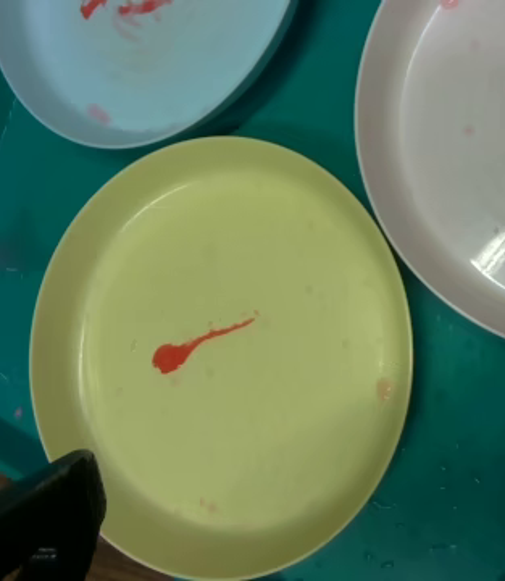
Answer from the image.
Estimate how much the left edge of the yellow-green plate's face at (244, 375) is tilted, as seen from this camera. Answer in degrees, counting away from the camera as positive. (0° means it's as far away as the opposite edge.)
29

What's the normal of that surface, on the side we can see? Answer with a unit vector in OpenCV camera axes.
(-0.47, -0.08, -0.88)

